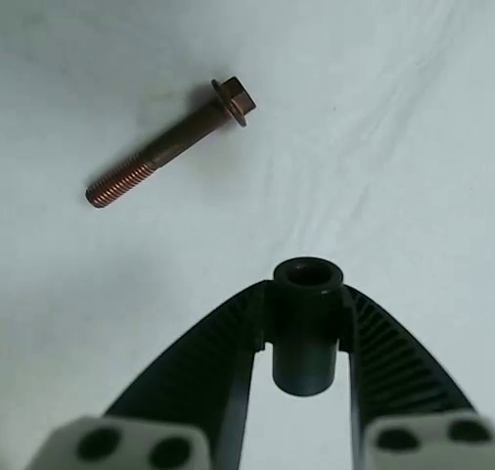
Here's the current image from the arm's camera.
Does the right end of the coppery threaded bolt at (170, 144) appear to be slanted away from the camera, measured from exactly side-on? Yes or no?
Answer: no
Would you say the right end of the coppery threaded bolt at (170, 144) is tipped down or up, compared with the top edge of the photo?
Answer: up
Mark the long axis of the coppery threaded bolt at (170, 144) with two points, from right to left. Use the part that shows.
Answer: (245, 89) and (90, 203)
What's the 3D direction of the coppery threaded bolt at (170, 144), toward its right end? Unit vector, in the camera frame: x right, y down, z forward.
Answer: [0.80, -0.57, -0.21]
